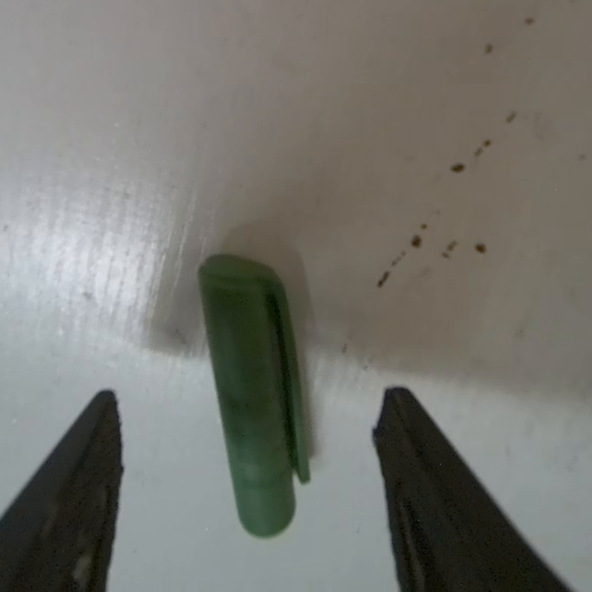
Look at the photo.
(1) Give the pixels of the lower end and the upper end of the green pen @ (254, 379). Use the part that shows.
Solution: (274, 535) and (238, 251)
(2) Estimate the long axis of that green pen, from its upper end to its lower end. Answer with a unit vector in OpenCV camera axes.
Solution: x=0.08, y=0.86, z=0.50
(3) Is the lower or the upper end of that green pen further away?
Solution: Lower
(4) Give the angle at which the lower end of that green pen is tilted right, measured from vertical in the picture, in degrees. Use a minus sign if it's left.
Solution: 7
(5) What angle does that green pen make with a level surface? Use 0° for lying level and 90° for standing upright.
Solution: 2 degrees
